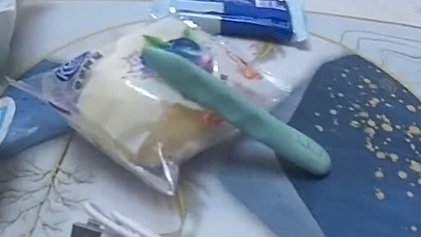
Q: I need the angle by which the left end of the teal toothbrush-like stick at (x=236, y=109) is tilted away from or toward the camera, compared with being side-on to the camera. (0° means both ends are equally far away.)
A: 22° toward the camera
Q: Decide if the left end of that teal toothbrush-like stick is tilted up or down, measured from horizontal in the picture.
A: up
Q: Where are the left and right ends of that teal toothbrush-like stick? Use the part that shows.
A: (x=141, y=50) and (x=329, y=170)
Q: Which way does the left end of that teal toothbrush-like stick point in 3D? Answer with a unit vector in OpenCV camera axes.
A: [-0.81, -0.49, -0.32]
